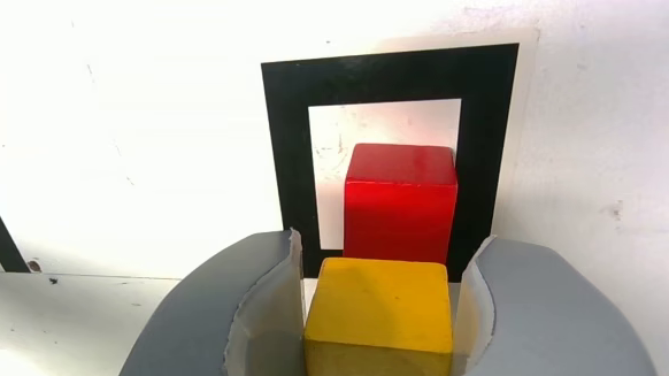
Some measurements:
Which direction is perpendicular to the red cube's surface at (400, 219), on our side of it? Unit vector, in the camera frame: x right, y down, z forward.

[-0.12, 0.35, -0.93]

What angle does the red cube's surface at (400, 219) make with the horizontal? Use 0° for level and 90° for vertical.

3 degrees

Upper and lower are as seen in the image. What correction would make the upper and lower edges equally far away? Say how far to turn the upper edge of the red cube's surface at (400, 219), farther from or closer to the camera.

turn it 24 degrees farther from the camera

